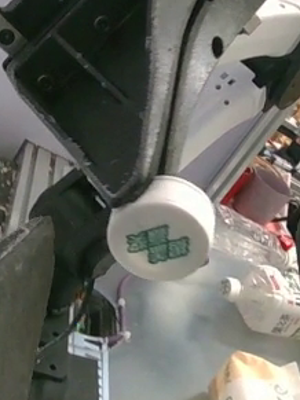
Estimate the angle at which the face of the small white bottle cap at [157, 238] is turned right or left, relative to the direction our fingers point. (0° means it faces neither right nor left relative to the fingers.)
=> 4 deg left
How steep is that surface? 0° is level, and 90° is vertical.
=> 85 deg
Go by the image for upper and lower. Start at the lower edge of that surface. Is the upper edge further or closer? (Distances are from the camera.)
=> closer
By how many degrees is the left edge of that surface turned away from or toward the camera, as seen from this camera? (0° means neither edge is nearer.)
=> 8 deg away from the camera
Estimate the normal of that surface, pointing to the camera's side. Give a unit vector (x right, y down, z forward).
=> (-0.12, 0.54, -0.83)
